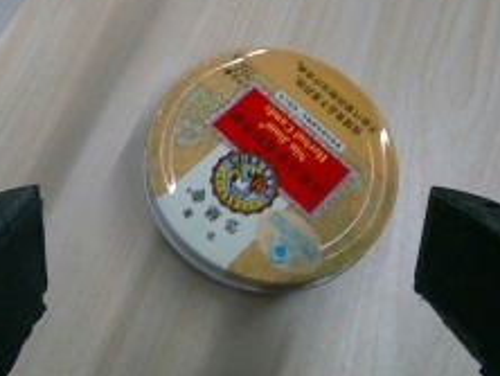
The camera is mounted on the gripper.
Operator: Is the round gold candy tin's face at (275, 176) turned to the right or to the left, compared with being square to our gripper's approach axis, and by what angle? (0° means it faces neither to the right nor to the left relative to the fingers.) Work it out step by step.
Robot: Normal (right, down, forward): [0.18, -0.35, -0.92]
Fingers: [-0.12, -0.31, 0.94]
Result: to the right by 5°
